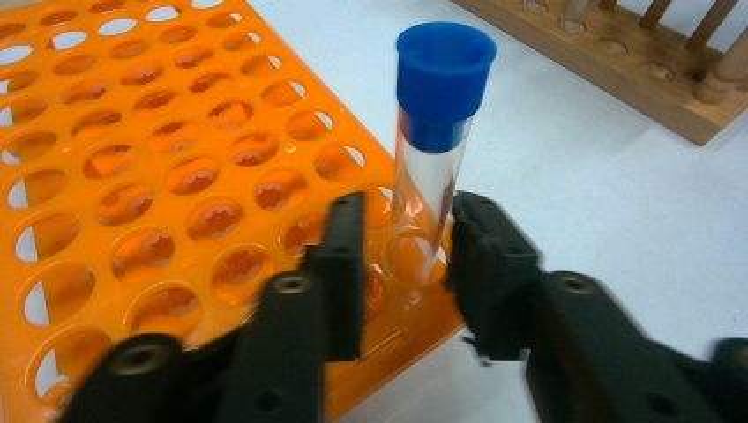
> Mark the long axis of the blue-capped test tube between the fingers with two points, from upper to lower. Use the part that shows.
(449, 23) and (410, 282)
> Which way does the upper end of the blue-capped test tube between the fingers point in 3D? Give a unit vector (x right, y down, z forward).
x=0.00, y=-0.60, z=-0.80
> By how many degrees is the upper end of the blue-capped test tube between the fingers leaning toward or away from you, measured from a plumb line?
Away by 2°
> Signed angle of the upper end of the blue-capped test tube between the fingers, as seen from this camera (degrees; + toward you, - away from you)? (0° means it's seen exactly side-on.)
51
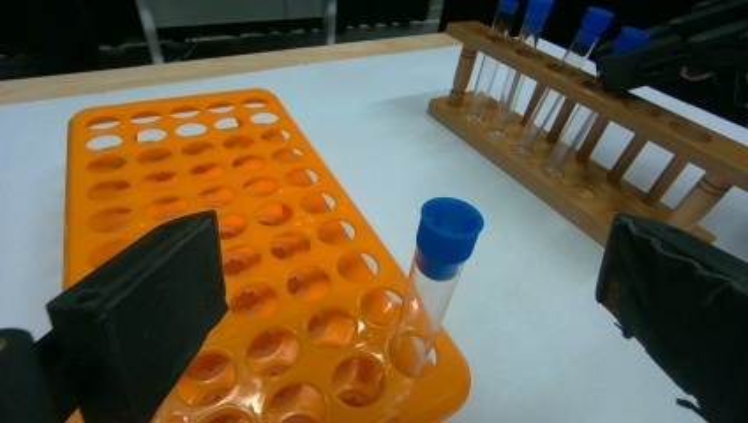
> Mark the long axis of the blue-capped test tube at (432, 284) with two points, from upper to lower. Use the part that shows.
(462, 201) and (401, 372)
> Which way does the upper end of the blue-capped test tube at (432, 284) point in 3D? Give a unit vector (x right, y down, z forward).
x=0.13, y=-0.77, z=-0.63
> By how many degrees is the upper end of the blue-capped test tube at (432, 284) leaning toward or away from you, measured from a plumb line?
Away by 4°
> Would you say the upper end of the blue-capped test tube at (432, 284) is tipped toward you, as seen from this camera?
Yes
